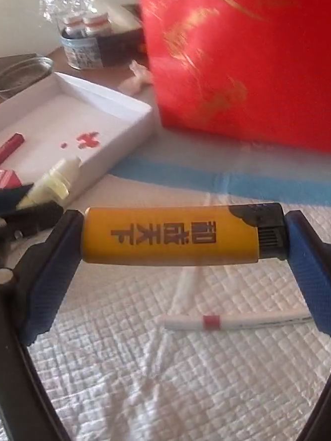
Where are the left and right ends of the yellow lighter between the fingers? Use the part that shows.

82,236 and 287,232

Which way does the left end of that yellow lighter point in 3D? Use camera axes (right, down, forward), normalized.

x=-0.99, y=0.01, z=0.11

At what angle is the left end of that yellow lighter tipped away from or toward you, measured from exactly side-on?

away by 3 degrees

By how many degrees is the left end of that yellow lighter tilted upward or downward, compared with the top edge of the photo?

down by 1 degree

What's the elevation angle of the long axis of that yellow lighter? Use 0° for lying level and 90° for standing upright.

3 degrees

